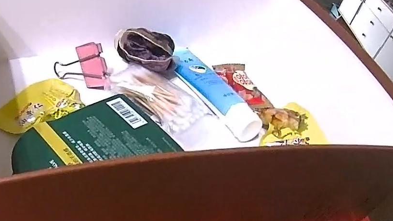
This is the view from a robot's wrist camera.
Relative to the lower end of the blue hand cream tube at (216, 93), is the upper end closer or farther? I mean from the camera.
Farther.
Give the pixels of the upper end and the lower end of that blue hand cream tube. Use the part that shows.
(173, 52) and (255, 137)
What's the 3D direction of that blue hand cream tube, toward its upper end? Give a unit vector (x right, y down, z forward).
x=-0.50, y=-0.59, z=0.63
